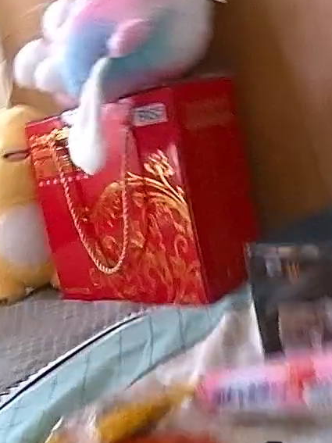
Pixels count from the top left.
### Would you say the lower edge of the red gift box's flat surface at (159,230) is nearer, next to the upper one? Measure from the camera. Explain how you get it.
Normal (right, down, forward): x=-0.62, y=0.28, z=-0.73
Result: No.

